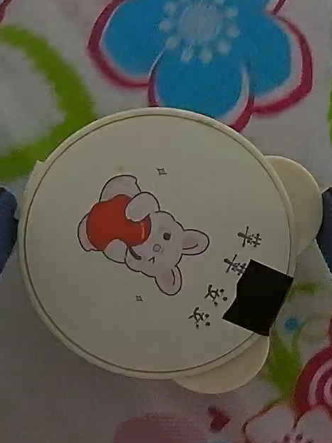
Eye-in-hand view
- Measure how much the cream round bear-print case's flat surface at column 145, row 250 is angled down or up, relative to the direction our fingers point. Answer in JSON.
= {"direction": "up", "degrees": 33}
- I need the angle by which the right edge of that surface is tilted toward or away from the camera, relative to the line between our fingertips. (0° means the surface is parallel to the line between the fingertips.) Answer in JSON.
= {"direction": "toward", "degrees": 2}
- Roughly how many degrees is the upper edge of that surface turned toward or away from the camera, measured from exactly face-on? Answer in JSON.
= {"direction": "toward", "degrees": 4}
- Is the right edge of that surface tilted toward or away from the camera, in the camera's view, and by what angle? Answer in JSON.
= {"direction": "toward", "degrees": 5}
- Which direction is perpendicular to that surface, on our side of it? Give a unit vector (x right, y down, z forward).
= (-0.04, 0.01, -1.00)
